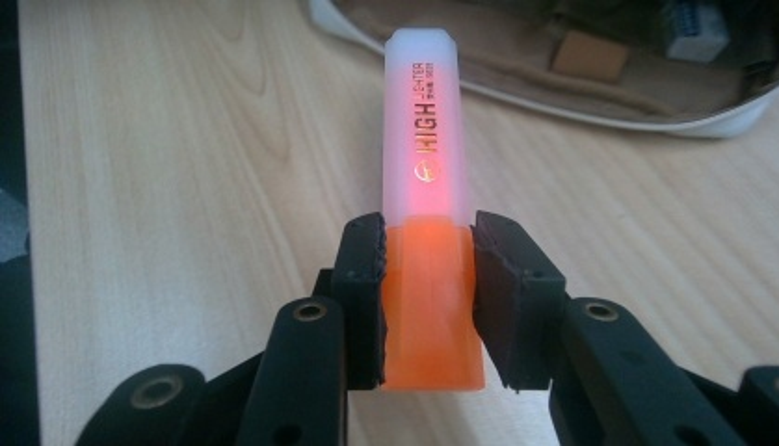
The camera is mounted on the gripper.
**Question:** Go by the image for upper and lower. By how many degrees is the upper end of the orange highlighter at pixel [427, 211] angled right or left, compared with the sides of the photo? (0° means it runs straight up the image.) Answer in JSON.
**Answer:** {"direction": "left", "degrees": 2}

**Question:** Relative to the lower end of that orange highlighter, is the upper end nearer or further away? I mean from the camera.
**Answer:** Further away

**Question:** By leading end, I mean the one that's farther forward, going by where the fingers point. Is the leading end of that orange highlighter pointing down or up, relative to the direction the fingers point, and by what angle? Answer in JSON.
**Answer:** {"direction": "up", "degrees": 43}

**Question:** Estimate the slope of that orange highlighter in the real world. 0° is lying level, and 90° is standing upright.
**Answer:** 2°

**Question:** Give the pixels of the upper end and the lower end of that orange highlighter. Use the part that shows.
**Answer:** [419, 28] and [434, 389]

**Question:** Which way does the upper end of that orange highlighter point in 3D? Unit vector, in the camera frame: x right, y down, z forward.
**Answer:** (0.01, -0.88, 0.48)

